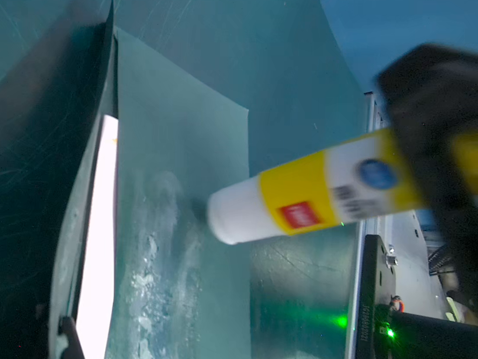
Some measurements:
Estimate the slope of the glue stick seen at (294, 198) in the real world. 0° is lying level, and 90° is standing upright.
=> 72°
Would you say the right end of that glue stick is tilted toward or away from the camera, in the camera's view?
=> toward the camera
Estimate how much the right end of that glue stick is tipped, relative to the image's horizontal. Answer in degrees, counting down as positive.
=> -15
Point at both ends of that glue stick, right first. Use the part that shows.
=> (413, 165) and (208, 222)
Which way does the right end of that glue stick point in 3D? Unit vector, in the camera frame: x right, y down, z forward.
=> x=0.78, y=-0.35, z=-0.52
